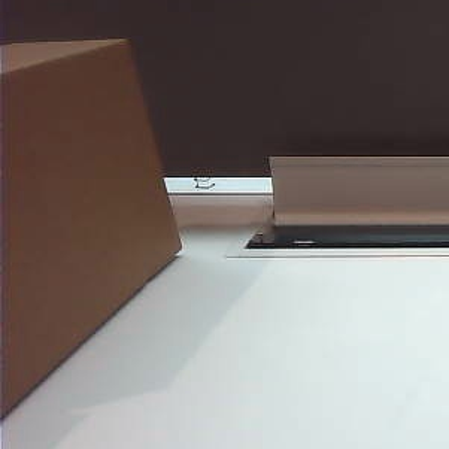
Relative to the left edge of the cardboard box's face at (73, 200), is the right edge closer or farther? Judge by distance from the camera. farther
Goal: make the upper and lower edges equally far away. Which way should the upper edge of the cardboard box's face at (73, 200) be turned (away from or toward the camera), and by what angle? turn it toward the camera by 4 deg
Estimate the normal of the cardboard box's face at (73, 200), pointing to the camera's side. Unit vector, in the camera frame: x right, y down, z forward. (0.91, -0.03, -0.40)
